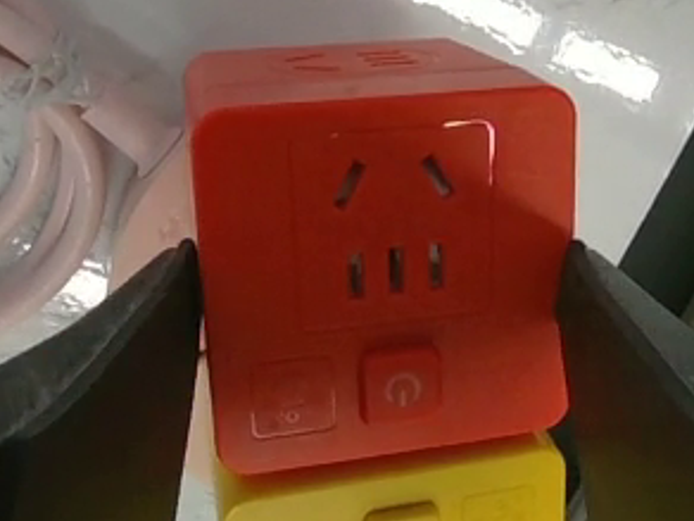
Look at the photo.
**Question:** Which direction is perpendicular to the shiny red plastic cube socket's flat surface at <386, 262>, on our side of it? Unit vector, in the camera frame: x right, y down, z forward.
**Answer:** x=0.16, y=0.30, z=-0.94

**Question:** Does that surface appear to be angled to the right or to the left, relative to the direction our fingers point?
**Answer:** Right.

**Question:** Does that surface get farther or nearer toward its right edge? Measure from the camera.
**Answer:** Farther.

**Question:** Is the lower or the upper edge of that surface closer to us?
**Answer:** Upper.

